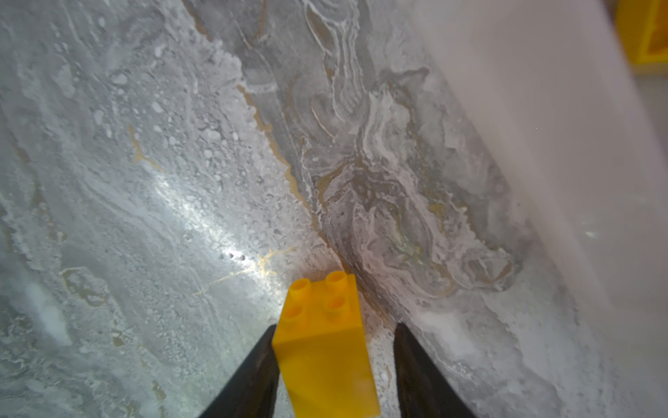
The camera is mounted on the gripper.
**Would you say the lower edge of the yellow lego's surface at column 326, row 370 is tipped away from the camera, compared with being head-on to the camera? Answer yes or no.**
Yes.

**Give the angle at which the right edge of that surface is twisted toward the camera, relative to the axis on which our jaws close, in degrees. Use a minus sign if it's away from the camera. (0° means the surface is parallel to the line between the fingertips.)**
1

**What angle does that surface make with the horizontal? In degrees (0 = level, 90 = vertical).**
1°.

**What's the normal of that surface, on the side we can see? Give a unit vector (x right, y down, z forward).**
[-0.02, 0.25, -0.97]

